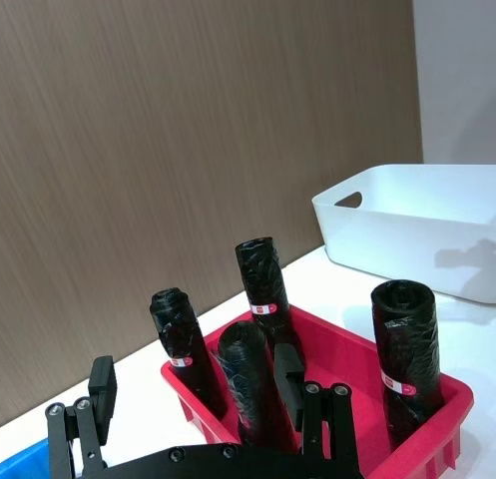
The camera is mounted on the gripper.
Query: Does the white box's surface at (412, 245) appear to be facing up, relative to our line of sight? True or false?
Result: False.
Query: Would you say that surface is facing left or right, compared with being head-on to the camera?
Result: Left.
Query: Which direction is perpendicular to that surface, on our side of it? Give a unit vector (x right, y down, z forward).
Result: [-0.75, 0.45, -0.49]
